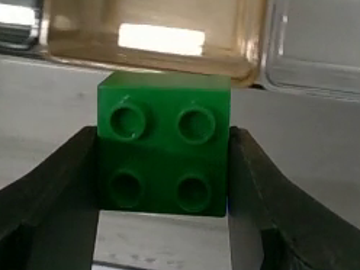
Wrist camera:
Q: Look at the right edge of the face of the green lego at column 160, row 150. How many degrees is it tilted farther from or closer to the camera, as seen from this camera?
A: 7° closer to the camera
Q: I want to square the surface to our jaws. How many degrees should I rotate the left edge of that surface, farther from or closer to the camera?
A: Turn it 4° closer to the camera
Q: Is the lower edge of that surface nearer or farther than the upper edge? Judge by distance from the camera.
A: Farther
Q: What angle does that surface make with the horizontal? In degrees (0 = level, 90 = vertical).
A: 3°
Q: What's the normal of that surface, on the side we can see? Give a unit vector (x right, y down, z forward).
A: (-0.09, 0.23, -0.97)
